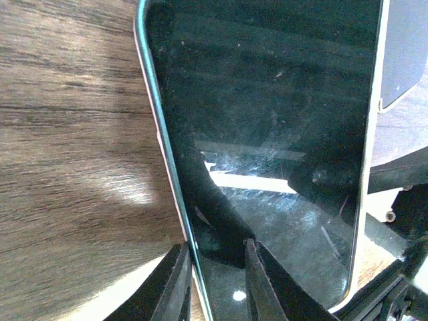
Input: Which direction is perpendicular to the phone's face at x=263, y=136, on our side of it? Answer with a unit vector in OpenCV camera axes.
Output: (0.34, 0.23, -0.91)
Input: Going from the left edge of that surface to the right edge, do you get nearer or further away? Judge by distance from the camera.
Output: Further away.
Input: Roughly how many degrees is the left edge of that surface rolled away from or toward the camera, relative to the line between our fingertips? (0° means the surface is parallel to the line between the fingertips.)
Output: 20° toward the camera.
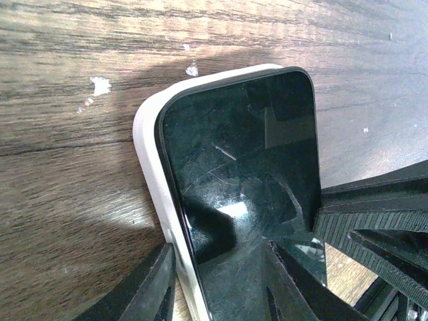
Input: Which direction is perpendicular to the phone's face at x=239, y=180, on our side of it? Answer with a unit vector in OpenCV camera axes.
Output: (0.54, 0.15, -0.83)
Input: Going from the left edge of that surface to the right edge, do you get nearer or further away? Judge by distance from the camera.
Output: Further away.
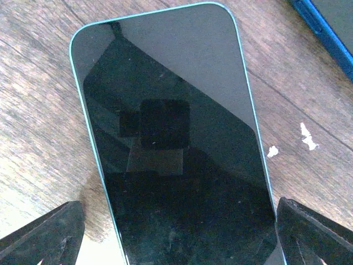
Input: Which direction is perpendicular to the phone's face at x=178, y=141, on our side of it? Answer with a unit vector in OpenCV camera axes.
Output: (0.09, 0.03, -1.00)
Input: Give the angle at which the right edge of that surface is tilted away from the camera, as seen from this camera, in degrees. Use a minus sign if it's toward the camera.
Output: 6
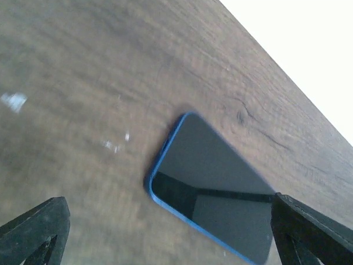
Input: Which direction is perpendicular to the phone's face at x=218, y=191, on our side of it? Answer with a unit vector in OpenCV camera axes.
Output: (0.61, -0.07, -0.79)
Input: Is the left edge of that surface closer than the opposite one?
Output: Yes.
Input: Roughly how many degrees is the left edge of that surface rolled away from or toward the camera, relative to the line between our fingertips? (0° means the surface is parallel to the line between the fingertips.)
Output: 36° toward the camera.
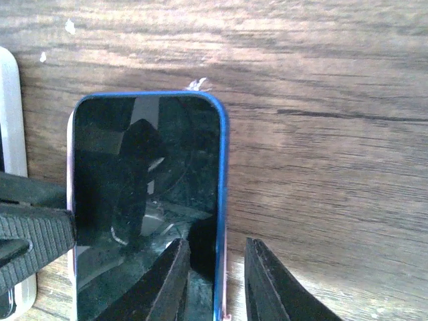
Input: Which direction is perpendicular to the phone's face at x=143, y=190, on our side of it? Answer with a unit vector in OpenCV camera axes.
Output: (-0.27, 0.10, -0.96)
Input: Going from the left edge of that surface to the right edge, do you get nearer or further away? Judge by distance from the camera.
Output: Nearer.
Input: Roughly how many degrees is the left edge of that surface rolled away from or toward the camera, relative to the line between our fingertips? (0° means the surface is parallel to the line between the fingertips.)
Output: 15° away from the camera.
